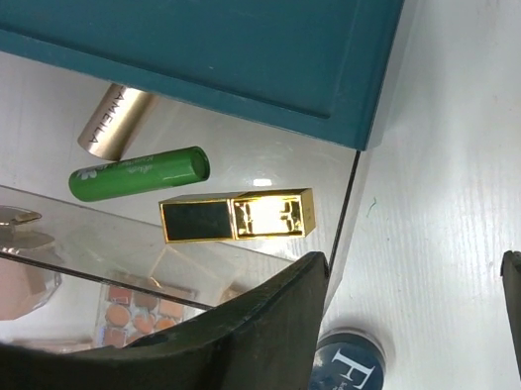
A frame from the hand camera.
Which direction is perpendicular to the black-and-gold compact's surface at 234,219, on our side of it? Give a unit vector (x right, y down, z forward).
(-0.33, 0.08, -0.94)
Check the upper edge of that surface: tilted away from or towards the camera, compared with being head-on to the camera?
Towards
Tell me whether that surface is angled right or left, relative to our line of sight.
Left
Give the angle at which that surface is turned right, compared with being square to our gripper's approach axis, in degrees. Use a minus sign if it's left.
1
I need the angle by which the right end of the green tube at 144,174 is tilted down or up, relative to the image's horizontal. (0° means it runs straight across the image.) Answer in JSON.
{"direction": "up", "degrees": 11}
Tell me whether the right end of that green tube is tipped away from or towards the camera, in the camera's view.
Towards
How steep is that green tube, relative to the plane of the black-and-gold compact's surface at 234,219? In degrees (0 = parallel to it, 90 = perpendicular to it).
2°
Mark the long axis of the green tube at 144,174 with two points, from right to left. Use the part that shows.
208,162 and 70,189
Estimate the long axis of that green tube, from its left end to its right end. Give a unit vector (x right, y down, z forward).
(0.91, -0.19, -0.38)
